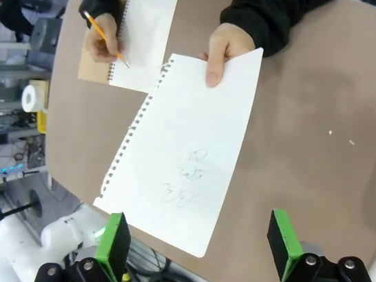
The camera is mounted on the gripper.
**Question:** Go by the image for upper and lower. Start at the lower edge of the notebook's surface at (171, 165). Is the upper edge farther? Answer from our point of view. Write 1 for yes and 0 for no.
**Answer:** 1

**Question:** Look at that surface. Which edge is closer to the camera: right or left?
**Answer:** The right edge

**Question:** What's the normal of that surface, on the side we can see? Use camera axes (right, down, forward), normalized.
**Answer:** (-0.31, -0.47, -0.83)

